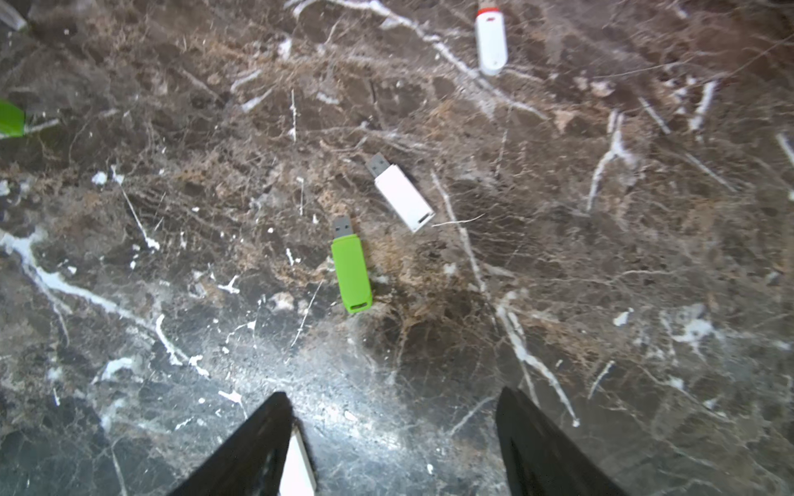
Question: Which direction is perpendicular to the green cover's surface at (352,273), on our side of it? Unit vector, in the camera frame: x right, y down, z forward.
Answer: [0.01, -0.10, -0.99]

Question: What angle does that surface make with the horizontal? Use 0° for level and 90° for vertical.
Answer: 1 degree

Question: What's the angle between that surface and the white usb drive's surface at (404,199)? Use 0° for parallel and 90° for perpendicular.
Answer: 0 degrees

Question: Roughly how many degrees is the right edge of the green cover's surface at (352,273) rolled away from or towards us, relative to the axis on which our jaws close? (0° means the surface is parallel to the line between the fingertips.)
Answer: 0 degrees

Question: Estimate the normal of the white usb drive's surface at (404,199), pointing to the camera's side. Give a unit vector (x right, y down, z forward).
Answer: [0.01, -0.11, -0.99]

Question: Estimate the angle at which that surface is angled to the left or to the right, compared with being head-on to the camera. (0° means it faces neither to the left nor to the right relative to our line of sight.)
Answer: Right by 2 degrees

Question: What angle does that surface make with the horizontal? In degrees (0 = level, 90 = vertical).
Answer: 1 degree

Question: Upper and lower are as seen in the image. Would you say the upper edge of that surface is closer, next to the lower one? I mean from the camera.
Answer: No

